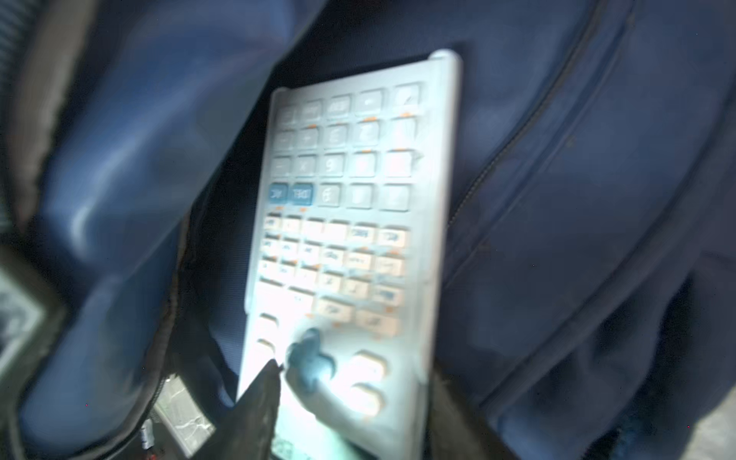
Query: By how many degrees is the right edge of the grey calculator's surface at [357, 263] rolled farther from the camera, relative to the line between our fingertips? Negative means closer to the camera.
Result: -29
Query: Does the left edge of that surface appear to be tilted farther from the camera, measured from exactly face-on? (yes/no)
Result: yes
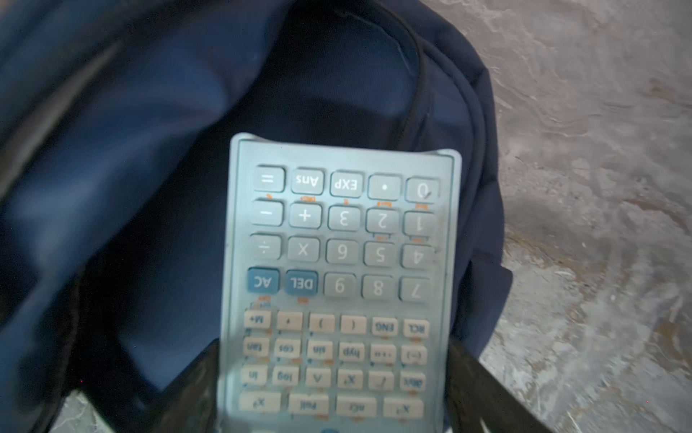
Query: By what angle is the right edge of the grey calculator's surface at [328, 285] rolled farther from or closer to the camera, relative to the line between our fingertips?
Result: 3° farther from the camera
